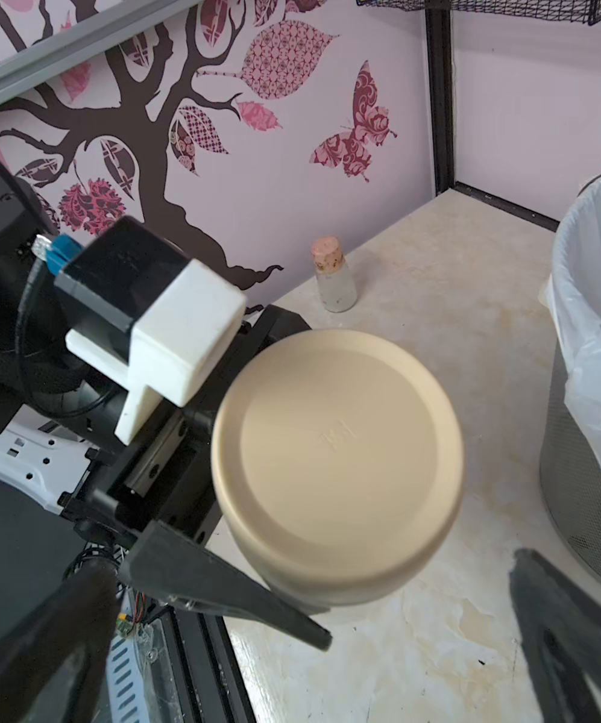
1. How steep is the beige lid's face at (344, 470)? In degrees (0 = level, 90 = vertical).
19°
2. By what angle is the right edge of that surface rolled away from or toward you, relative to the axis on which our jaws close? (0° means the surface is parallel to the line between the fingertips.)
away by 1°
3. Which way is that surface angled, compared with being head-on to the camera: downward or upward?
up
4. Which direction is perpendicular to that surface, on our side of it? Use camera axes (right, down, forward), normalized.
x=-0.01, y=-0.51, z=-0.86
